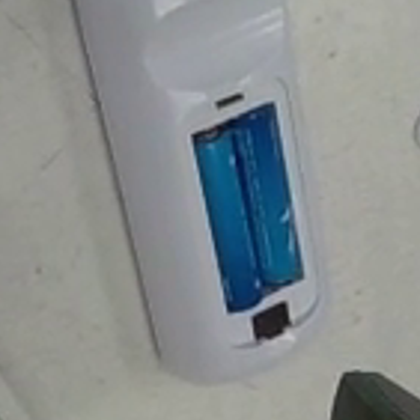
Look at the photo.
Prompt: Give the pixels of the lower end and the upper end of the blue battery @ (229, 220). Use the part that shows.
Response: (247, 310) and (211, 130)

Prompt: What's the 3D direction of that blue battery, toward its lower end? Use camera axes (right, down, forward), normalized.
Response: [0.18, 0.89, 0.41]

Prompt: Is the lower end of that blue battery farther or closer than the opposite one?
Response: Farther

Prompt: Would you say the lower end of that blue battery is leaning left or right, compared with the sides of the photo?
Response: Right

